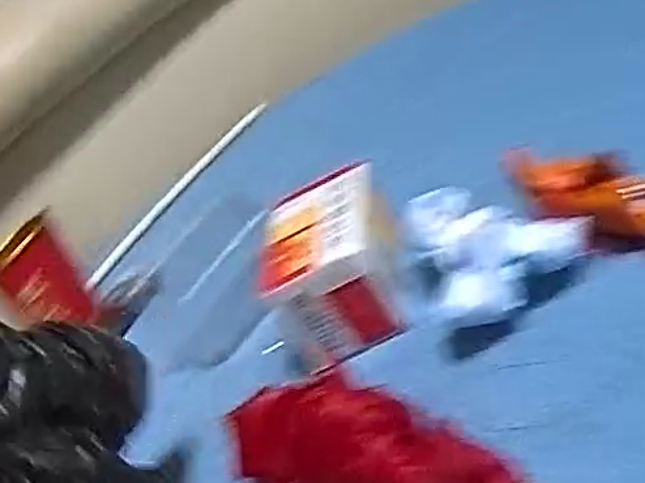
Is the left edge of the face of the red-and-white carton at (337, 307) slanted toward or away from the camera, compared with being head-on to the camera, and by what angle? 2° away.
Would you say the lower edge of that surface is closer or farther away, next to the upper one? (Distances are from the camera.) Farther away.
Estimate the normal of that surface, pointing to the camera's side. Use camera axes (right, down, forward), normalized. (-0.05, 0.50, -0.87)
